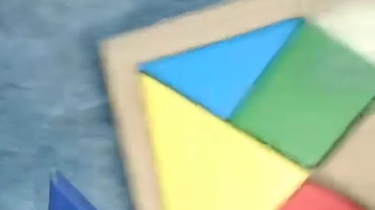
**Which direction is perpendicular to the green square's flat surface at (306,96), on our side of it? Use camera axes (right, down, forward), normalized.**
(0.20, 0.19, -0.96)

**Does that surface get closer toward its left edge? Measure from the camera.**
Yes.

